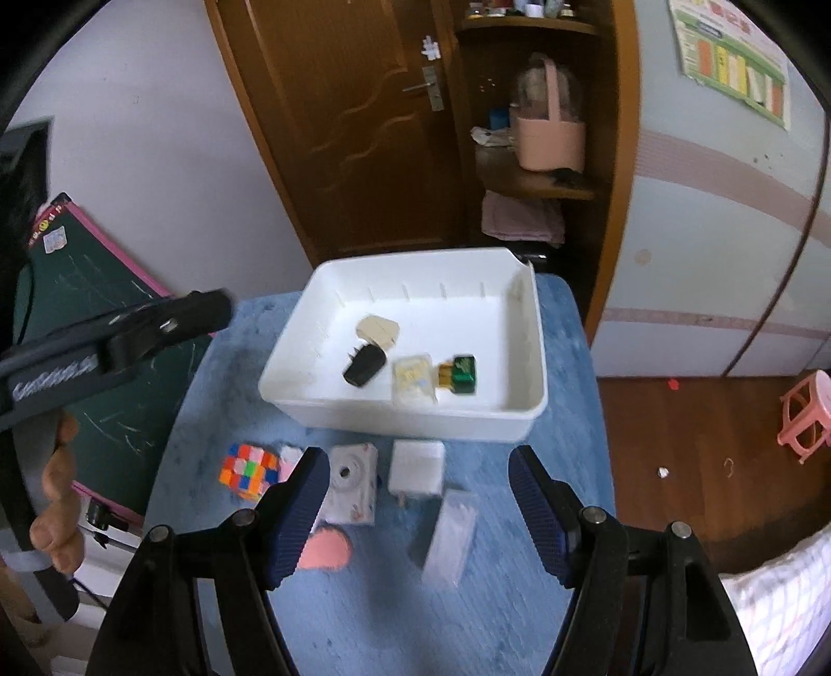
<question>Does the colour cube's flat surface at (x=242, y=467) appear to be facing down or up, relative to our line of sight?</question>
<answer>Up</answer>
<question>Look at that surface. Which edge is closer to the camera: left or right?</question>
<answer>Right</answer>
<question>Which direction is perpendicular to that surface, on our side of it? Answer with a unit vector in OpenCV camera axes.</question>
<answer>[-0.18, -0.65, -0.74]</answer>
